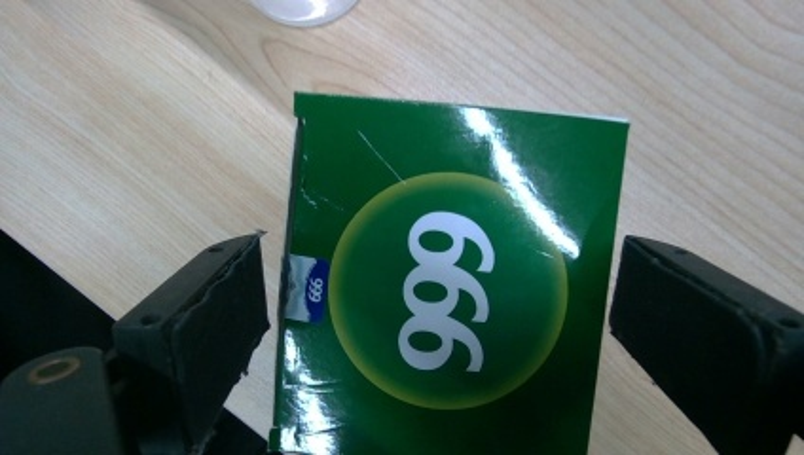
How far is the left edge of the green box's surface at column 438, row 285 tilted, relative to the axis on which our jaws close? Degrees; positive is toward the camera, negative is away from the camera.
-3
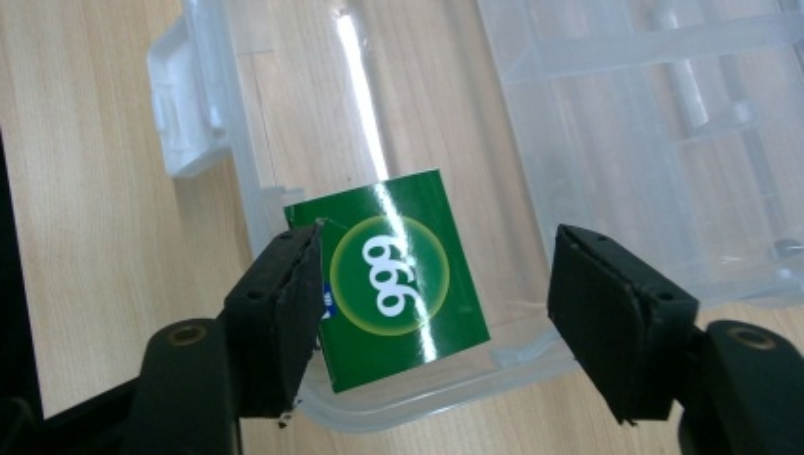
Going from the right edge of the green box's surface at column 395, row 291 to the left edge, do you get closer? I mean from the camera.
Yes
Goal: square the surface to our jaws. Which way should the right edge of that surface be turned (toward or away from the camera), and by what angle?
Turn it 9 degrees toward the camera
